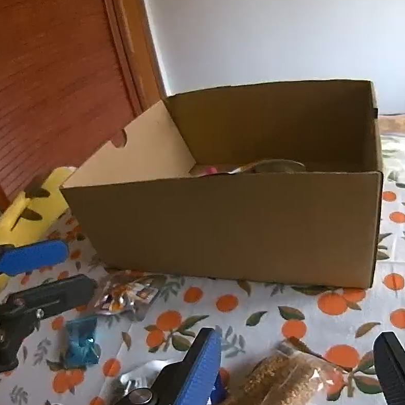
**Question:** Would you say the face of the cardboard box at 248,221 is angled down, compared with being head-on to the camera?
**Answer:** Yes

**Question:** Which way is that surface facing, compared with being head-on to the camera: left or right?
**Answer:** Left

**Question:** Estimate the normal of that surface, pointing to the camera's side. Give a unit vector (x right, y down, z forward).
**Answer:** x=-0.35, y=0.64, z=-0.68

